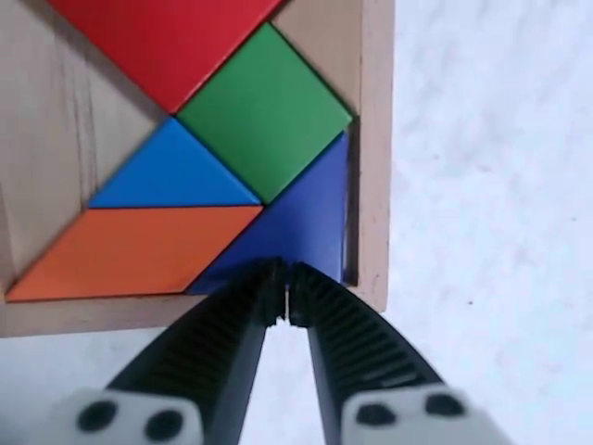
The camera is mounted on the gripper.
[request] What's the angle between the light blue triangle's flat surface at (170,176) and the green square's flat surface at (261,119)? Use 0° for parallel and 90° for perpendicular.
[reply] 1°
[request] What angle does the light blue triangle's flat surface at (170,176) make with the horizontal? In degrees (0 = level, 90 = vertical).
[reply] 4°
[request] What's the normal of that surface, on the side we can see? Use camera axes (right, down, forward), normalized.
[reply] [0.09, 0.21, -0.97]
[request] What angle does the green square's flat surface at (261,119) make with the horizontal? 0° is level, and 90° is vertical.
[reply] 3°
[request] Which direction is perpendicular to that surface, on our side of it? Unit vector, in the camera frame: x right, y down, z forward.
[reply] [0.10, 0.19, -0.98]
